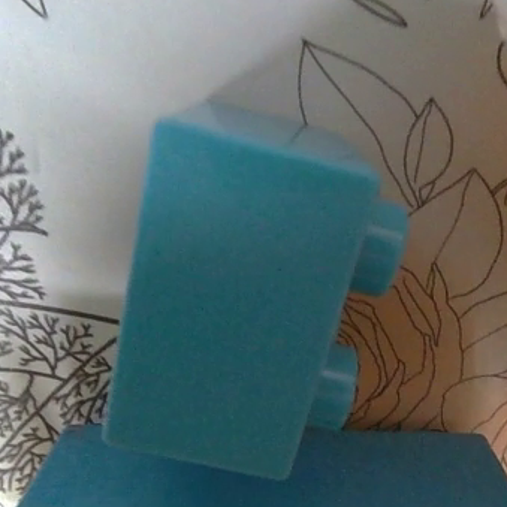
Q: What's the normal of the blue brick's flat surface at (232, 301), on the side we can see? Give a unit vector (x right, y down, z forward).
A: (-0.06, 0.28, -0.96)
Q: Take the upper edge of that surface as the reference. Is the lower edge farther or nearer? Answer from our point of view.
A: Farther
